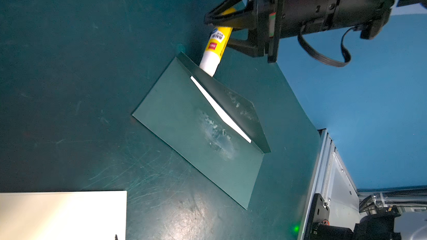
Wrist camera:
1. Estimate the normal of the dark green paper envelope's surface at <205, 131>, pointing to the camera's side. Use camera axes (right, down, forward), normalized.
[0.64, -0.28, -0.72]
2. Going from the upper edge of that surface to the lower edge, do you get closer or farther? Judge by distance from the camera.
closer
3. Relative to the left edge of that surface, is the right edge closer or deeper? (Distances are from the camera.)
deeper
